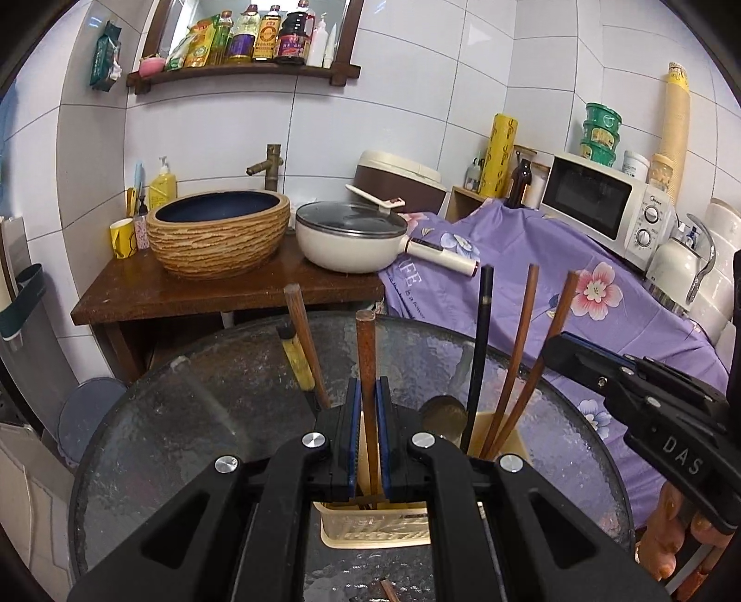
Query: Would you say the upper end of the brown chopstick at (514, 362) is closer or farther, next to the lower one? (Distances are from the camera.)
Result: closer
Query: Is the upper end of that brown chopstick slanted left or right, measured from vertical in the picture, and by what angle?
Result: 15 deg right
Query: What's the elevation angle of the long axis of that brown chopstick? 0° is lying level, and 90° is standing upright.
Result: 64 deg
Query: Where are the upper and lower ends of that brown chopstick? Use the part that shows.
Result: (534, 264) and (482, 458)
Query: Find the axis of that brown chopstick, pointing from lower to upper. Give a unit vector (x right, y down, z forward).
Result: x=0.16, y=-0.98, z=-0.09
